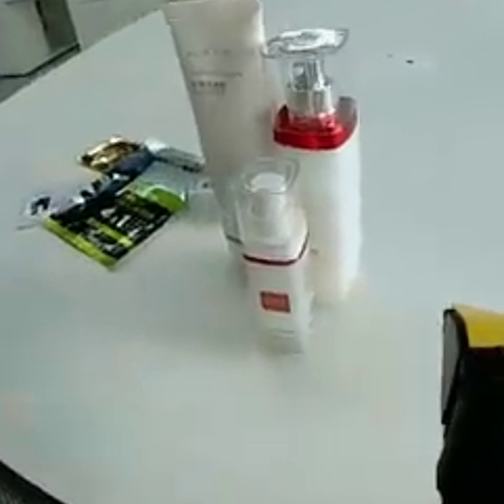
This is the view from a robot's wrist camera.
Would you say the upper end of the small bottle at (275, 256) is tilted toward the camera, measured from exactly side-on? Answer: yes
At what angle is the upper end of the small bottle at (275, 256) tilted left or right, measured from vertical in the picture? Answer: 8 degrees left
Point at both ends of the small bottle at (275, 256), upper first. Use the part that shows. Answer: (260, 159) and (288, 352)
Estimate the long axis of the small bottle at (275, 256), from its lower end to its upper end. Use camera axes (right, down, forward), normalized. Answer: x=-0.15, y=-0.77, z=-0.62
